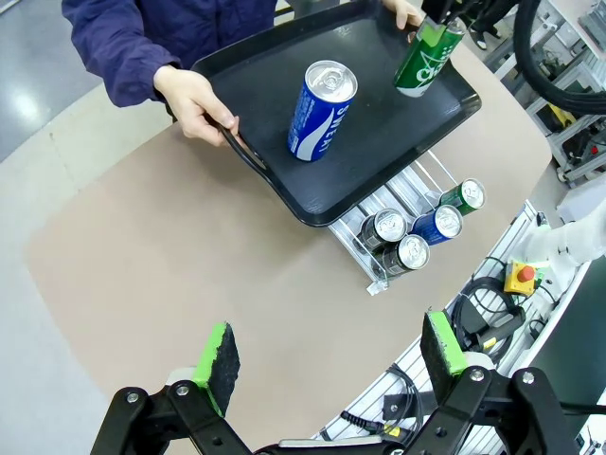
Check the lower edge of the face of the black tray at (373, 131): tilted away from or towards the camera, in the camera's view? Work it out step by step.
Normal (right, down, forward): x=0.17, y=-0.23, z=-0.96
Result: Towards the camera
